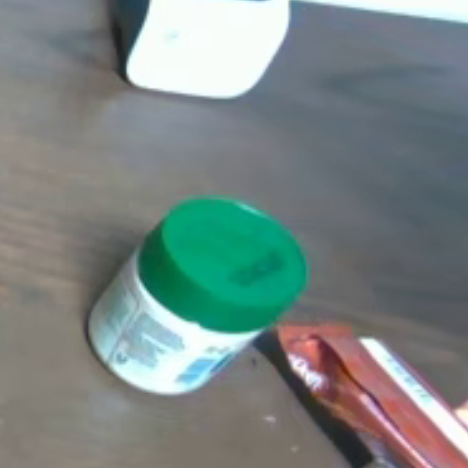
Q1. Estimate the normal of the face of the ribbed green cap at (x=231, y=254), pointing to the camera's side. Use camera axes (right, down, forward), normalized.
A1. [0.47, -0.61, -0.64]

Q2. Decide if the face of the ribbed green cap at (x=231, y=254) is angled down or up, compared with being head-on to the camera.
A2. up

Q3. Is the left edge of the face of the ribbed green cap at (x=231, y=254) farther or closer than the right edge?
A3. closer

